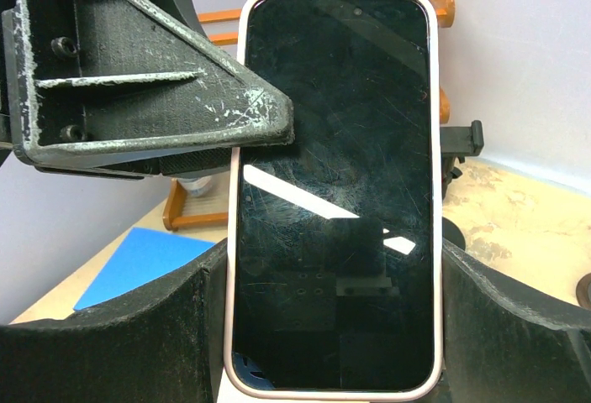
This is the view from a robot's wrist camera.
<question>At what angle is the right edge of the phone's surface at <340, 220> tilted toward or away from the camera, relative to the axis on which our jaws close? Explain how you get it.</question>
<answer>Normal (right, down, forward): x=-0.14, y=-0.14, z=-0.98
Line between the fingertips: x=0.99, y=0.00, z=-0.12
Result: toward by 1°</answer>
